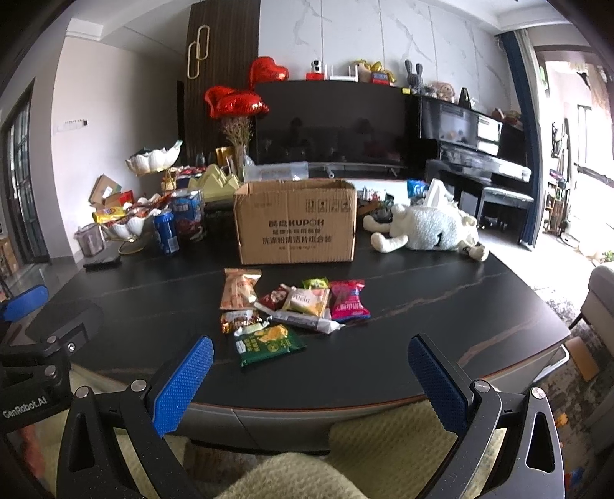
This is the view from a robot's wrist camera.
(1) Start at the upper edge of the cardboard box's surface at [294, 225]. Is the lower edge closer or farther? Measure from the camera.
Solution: farther
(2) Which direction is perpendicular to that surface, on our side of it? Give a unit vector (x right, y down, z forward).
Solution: (0.02, 0.45, -0.89)
